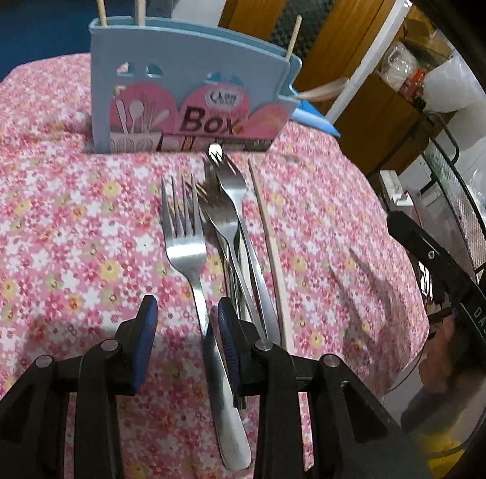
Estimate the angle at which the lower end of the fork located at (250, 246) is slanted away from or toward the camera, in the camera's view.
toward by 18 degrees
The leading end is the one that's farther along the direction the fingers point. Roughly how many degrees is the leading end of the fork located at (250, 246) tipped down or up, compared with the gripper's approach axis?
up by 56 degrees
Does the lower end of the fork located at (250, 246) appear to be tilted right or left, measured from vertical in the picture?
right
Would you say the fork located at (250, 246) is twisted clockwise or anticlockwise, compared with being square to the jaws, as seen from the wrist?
anticlockwise
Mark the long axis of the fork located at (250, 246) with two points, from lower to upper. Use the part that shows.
(274, 346) and (218, 148)
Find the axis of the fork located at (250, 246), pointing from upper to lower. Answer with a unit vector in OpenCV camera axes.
(0.27, 0.92, -0.28)
